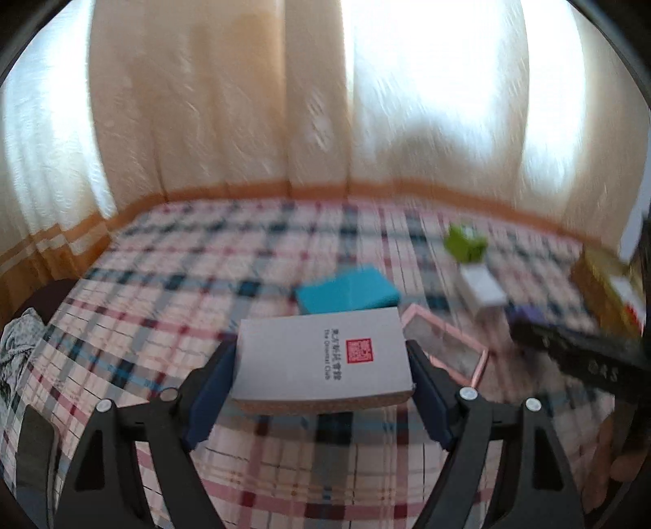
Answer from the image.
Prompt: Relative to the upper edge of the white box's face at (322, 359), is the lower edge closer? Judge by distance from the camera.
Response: Yep.

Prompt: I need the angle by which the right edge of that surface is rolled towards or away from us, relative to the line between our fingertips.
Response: 8° towards.

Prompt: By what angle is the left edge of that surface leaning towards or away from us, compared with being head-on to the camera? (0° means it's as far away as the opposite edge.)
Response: 7° away.

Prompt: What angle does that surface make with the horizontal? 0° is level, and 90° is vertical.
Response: 12°.

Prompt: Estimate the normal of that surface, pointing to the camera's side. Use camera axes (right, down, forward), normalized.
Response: [-0.11, -0.67, -0.73]

